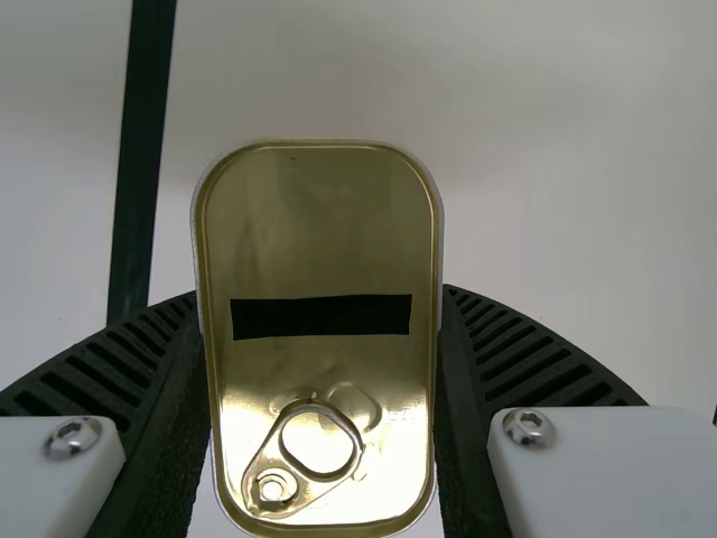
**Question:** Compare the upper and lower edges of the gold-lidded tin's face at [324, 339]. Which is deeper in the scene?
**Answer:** The lower edge

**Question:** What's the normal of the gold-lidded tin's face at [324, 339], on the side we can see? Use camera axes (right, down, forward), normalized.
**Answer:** (0.04, 0.10, -0.99)

